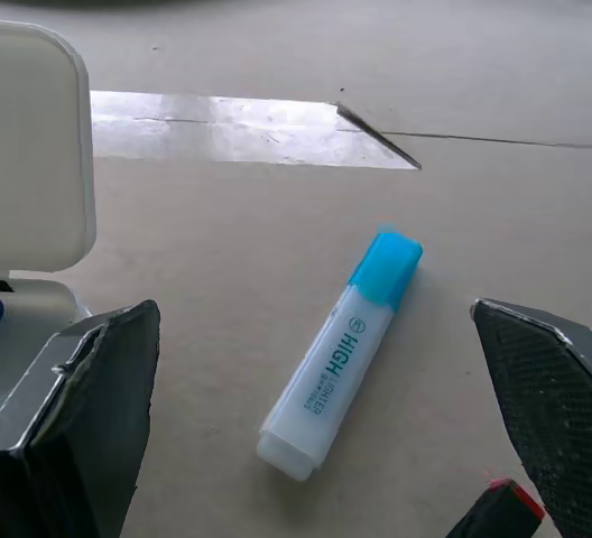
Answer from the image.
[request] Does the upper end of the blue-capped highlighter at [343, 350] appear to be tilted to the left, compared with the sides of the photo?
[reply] no
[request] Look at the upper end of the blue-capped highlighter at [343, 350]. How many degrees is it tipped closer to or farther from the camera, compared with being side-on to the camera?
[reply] farther from the camera by 30°
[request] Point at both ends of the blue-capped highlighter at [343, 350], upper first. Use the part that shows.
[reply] [405, 236] and [278, 468]
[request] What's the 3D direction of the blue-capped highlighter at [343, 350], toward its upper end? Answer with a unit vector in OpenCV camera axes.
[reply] [0.48, -0.69, 0.55]
